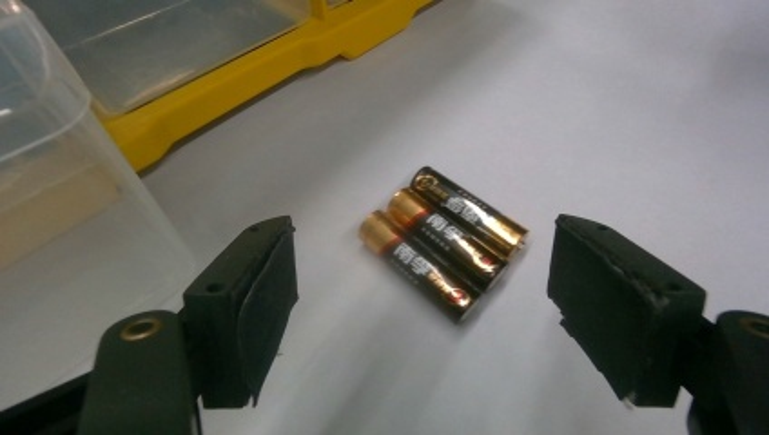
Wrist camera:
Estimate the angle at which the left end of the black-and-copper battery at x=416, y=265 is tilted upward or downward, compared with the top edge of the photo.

up by 39°

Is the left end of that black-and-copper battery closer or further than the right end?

further

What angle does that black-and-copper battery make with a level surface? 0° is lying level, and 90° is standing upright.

4°

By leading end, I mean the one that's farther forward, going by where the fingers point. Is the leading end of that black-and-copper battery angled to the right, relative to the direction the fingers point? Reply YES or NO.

NO

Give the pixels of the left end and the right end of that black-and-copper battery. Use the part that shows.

x=363, y=223 and x=470, y=309

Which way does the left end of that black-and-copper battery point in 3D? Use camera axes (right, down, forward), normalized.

[-0.70, -0.54, 0.46]

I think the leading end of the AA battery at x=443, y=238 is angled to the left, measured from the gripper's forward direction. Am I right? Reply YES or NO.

YES

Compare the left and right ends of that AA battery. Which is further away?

left

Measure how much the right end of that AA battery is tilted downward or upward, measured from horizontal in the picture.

down by 39°

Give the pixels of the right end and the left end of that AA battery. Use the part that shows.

x=495, y=280 and x=393, y=198

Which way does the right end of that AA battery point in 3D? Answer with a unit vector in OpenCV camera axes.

[0.70, 0.58, -0.42]

